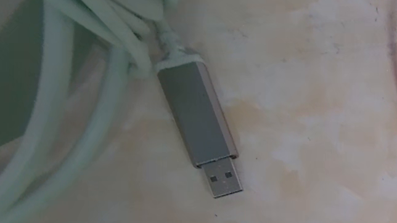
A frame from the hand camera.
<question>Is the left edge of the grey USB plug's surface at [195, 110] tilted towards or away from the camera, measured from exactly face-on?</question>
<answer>Away.</answer>
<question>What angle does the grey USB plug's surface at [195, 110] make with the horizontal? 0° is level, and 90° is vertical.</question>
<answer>0°.</answer>
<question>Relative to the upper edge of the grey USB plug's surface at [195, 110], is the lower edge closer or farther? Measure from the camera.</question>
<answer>Closer.</answer>
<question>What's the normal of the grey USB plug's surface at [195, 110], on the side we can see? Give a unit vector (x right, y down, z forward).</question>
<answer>x=-0.25, y=-0.24, z=-0.94</answer>
